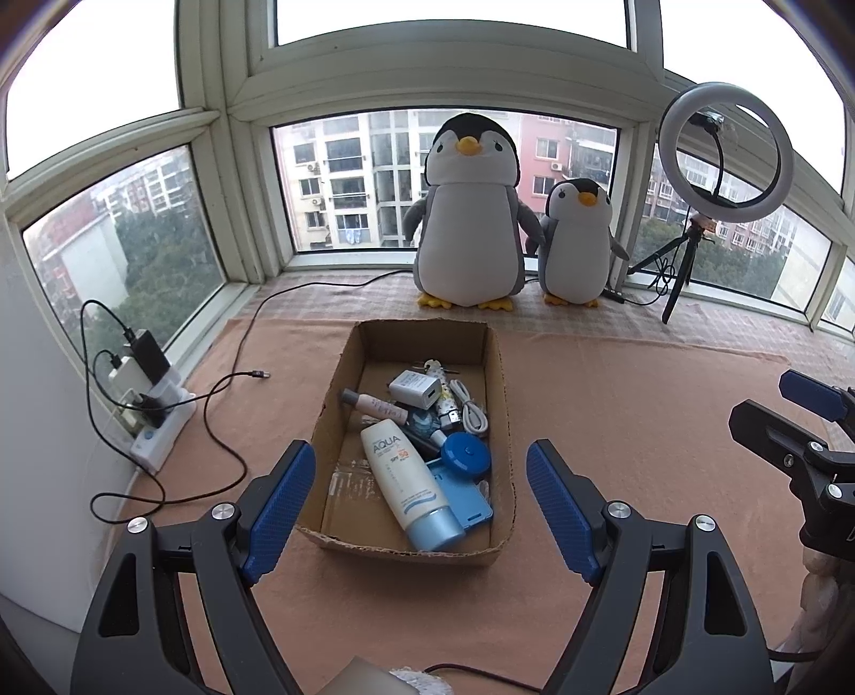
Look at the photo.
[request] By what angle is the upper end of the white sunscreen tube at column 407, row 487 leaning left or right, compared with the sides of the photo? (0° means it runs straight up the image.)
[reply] left by 29 degrees
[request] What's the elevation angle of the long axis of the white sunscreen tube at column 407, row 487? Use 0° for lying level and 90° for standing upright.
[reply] 2 degrees
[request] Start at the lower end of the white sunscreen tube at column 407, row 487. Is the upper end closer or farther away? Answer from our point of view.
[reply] farther away
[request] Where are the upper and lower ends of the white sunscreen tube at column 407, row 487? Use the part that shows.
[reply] column 374, row 424 and column 442, row 548
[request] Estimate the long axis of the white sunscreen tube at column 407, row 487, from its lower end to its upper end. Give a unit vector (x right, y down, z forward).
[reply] [-0.46, -0.55, 0.70]
